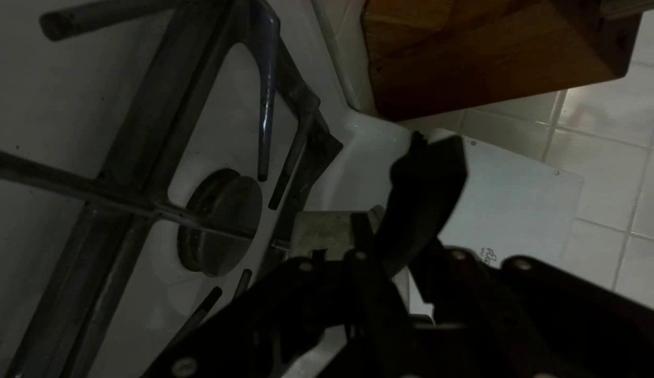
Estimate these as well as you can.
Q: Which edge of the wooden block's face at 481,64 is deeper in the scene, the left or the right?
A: left
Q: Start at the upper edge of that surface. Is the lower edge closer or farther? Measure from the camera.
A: farther
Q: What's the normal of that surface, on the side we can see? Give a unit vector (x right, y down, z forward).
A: (-0.38, 0.91, -0.19)
